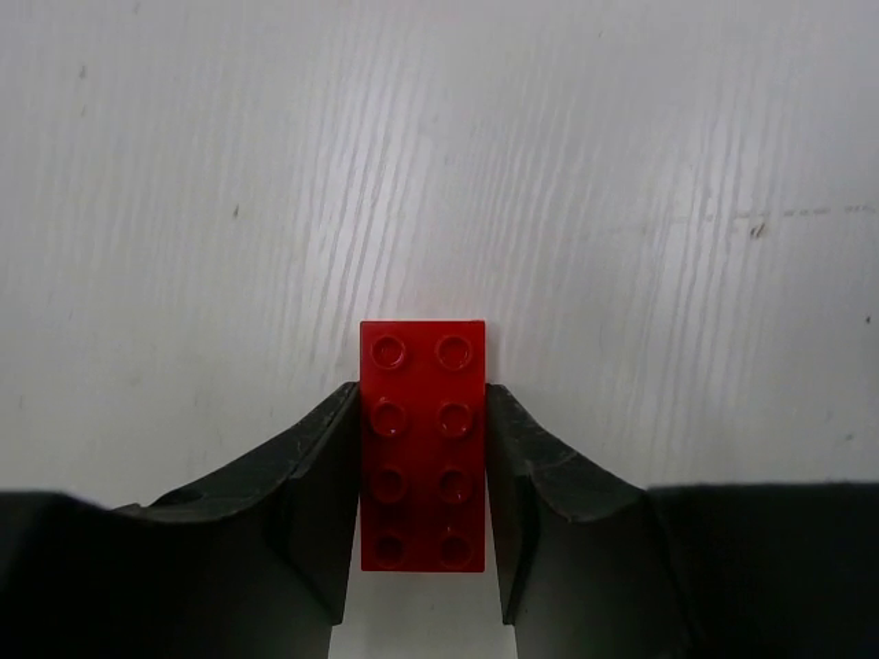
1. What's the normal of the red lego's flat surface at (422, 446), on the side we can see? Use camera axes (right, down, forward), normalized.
[-0.04, -0.06, -1.00]
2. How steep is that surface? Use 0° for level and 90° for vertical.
4°.
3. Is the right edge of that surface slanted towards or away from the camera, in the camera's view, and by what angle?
4° towards.
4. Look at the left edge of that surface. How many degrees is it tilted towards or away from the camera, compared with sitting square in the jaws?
2° away.
